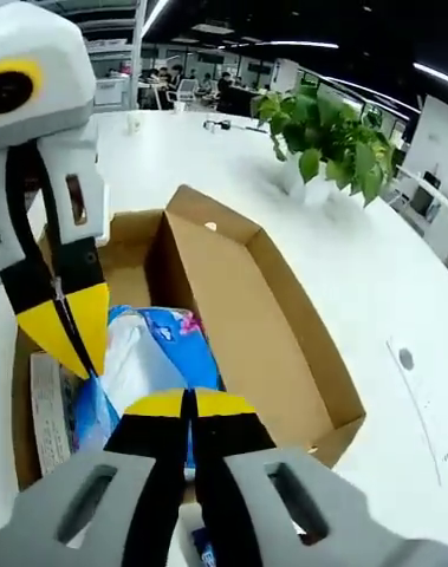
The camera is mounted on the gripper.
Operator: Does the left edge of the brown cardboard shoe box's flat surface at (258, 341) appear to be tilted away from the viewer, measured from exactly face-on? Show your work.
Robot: Normal (right, down, forward): x=0.65, y=-0.62, z=-0.44
Result: Nope.
